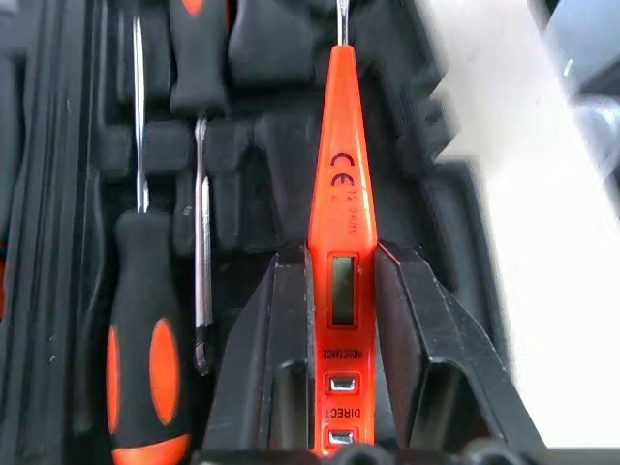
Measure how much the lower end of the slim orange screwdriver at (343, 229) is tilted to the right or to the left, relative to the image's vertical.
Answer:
0°
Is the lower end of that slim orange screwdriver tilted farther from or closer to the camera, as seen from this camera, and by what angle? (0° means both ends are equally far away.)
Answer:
closer to the camera by 11°
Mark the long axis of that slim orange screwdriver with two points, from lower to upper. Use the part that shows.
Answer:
(344, 455) and (342, 0)
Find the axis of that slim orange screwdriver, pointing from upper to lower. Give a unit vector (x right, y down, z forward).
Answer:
[-0.01, 0.99, -0.13]
